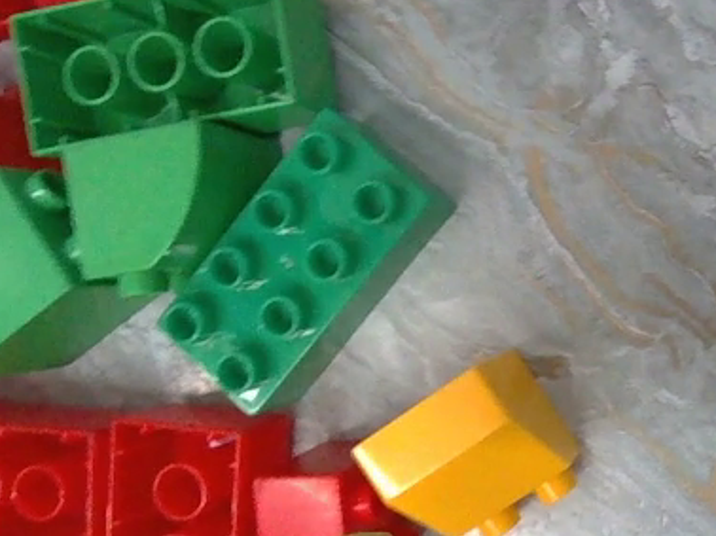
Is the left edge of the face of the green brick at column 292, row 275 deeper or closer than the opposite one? deeper
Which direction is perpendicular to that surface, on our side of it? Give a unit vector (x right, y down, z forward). (-0.38, 0.04, -0.92)
